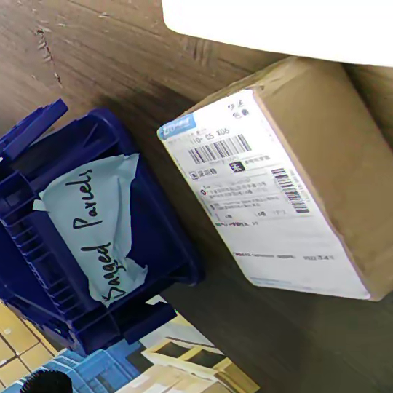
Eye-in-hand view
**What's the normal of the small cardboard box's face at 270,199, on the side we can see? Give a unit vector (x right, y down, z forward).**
x=-0.64, y=0.50, z=-0.58

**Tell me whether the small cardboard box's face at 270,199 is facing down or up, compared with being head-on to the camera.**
Down

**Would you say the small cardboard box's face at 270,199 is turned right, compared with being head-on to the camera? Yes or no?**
No

